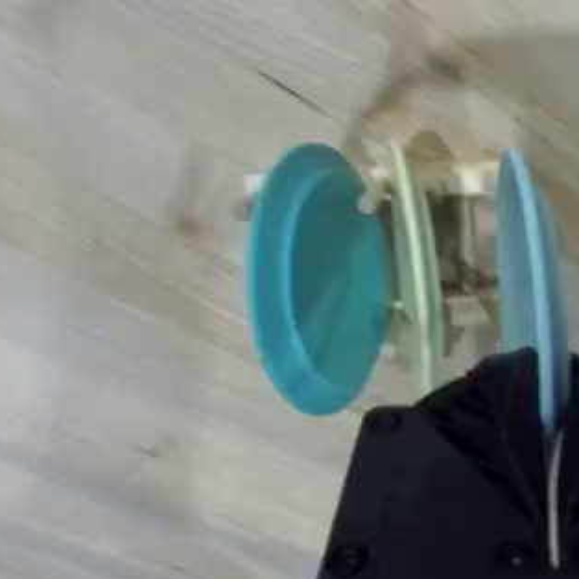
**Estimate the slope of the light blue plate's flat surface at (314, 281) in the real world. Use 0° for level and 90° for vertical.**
69 deg

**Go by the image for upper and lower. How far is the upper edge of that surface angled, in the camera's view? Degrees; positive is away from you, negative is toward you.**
6

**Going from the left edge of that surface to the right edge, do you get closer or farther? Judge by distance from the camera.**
Farther

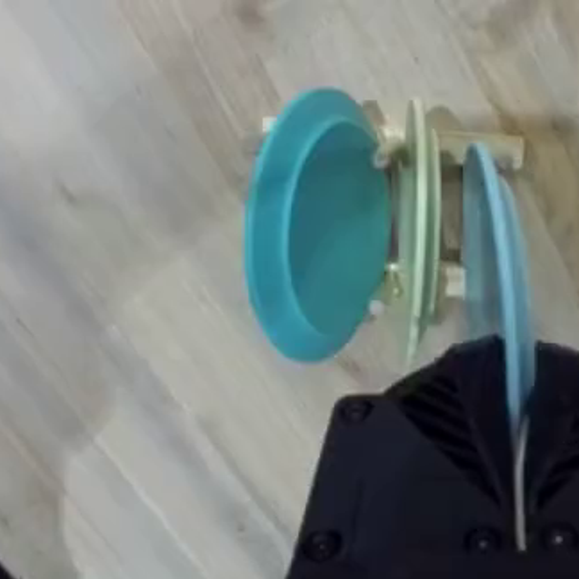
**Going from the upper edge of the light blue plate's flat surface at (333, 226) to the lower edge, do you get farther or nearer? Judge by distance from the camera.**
Farther

